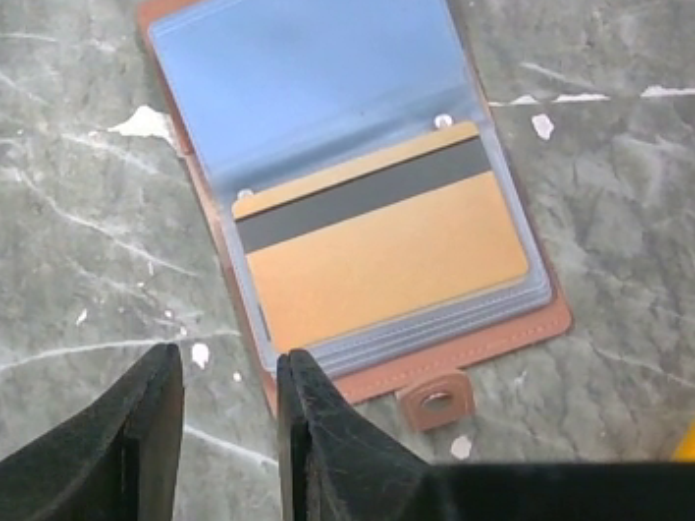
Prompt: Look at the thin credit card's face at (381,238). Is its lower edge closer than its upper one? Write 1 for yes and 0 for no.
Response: 1

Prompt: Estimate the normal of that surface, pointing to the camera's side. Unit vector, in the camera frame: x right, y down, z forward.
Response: [-0.07, -0.15, -0.99]

